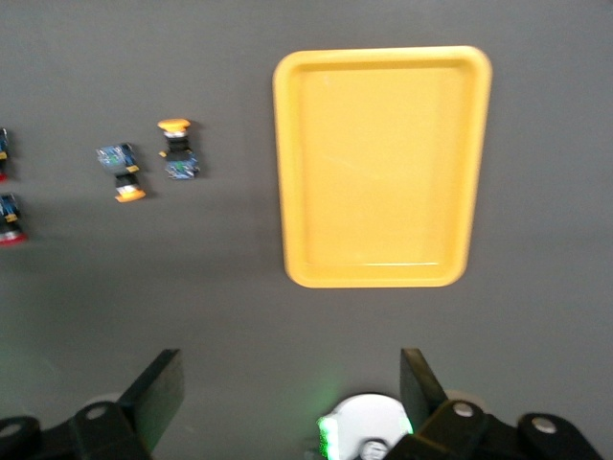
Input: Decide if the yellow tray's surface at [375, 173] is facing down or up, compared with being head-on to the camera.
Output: Down
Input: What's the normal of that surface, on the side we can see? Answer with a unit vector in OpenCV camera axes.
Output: x=-0.05, y=0.39, z=-0.92
